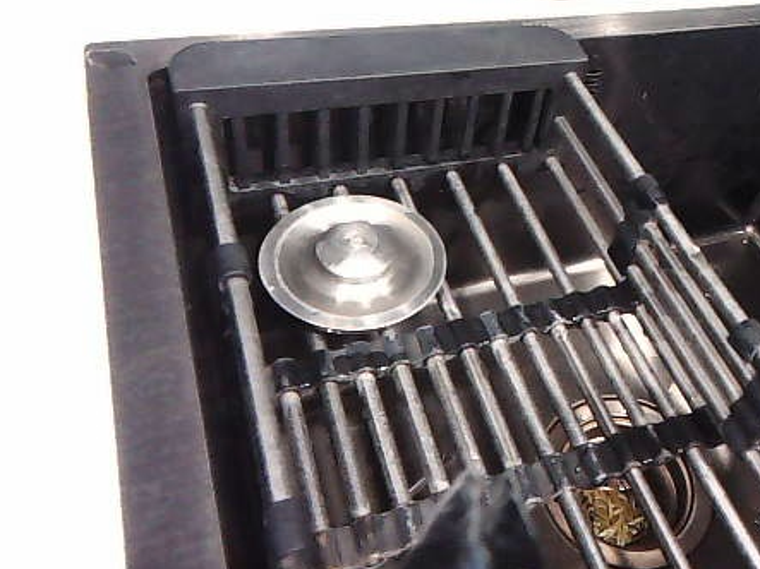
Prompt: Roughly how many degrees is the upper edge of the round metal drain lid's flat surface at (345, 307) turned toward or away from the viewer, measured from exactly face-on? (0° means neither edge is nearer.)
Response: 36° away from the viewer

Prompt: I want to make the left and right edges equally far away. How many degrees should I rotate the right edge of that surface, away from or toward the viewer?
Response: Turn it 2° toward the viewer

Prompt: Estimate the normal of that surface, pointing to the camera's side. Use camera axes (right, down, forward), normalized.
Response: [0.05, -0.62, -0.79]

